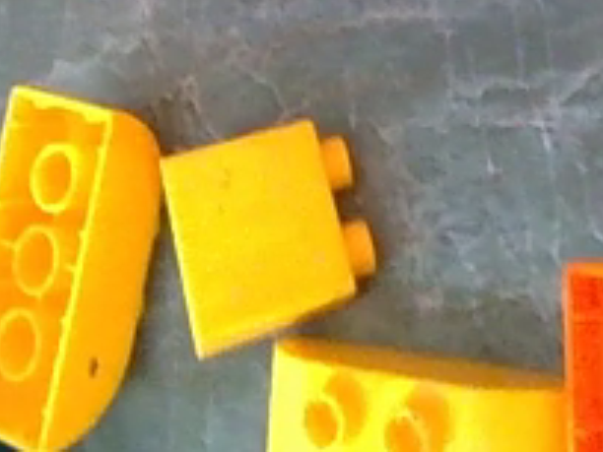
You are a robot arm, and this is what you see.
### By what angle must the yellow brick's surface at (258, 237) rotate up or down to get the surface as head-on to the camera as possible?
Turn it 9° down.

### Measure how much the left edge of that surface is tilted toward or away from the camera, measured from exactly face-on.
3° toward.

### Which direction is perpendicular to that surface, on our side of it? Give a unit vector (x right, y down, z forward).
[0.08, -0.17, -0.98]

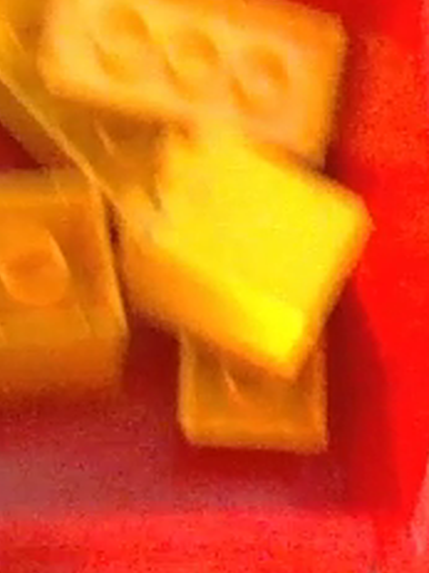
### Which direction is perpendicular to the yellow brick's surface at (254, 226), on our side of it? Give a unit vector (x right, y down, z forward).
[0.10, -0.35, -0.93]

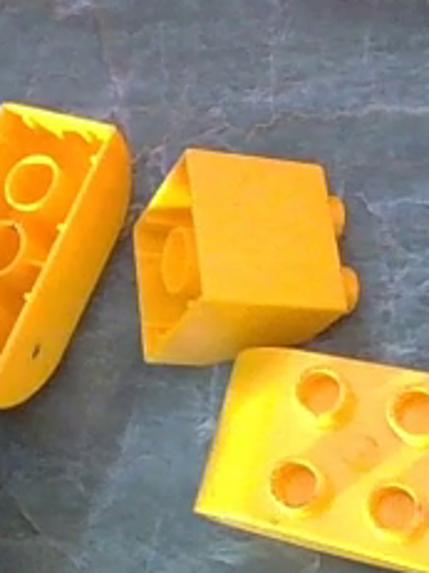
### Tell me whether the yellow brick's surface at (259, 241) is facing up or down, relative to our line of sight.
Up.

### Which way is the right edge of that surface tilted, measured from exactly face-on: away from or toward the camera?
Away.

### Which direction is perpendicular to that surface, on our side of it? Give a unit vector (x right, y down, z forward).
[0.41, -0.42, -0.81]

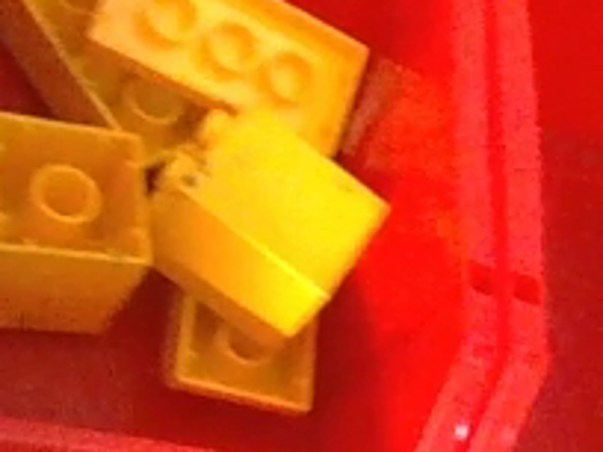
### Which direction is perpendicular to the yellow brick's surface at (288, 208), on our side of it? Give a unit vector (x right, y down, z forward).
[0.32, -0.39, -0.86]

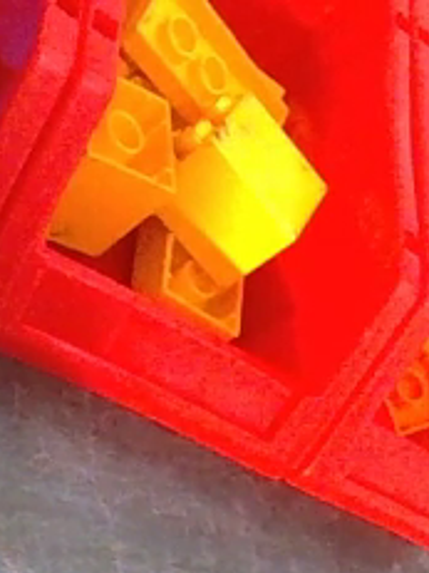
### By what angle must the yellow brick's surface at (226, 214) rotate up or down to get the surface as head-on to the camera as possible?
Turn it 27° up.

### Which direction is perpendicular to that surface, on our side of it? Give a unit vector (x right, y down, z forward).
[-0.30, 0.48, -0.82]

